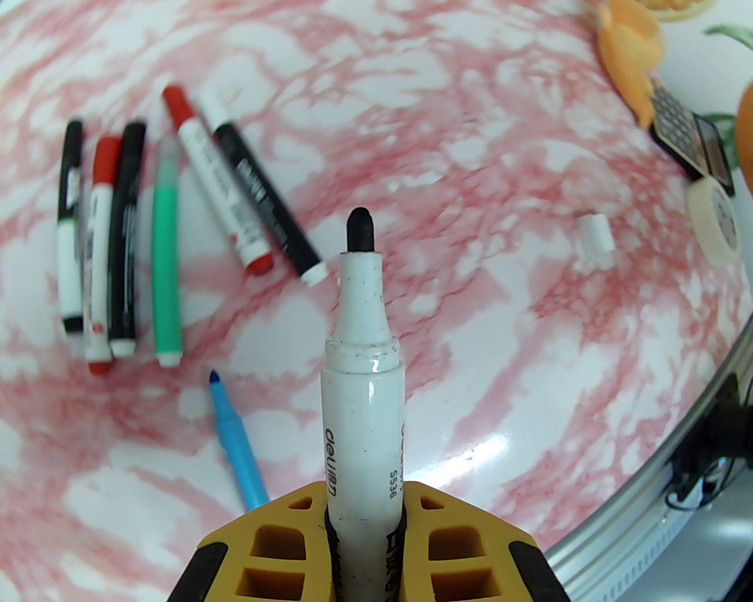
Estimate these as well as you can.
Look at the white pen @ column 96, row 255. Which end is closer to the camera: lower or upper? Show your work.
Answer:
Ends: lower column 99, row 375; upper column 110, row 136
Axis, upper to lower (right, down, forward): (0.14, 0.98, -0.14)
Result: Lower.
